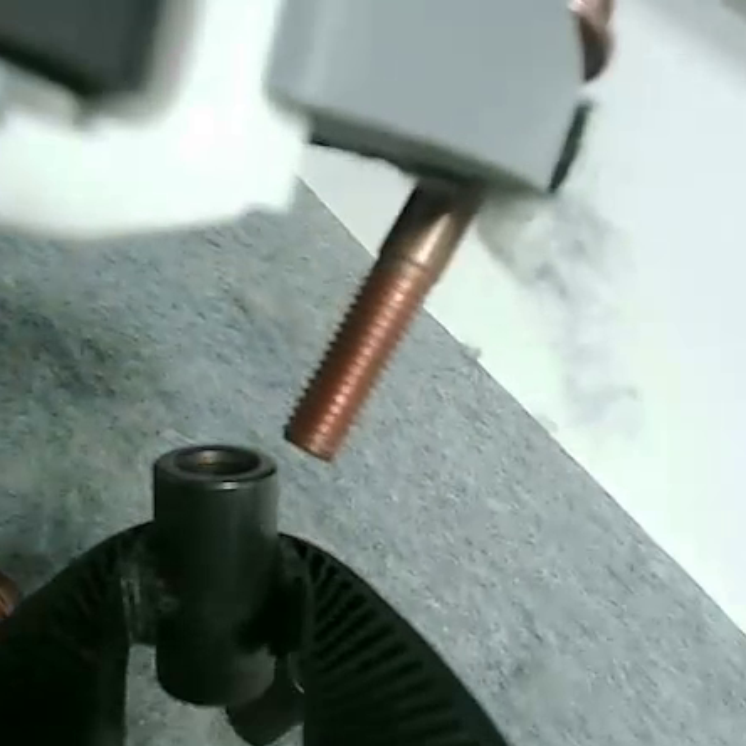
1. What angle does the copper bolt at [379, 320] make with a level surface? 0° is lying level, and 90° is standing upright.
50°
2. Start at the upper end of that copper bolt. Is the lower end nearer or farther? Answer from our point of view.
nearer
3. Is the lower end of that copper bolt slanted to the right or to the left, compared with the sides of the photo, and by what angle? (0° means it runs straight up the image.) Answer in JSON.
{"direction": "left", "degrees": 28}
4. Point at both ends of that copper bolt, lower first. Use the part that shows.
[308, 451] and [456, 179]
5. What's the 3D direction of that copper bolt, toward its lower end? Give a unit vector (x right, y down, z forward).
x=-0.46, y=0.86, z=-0.22
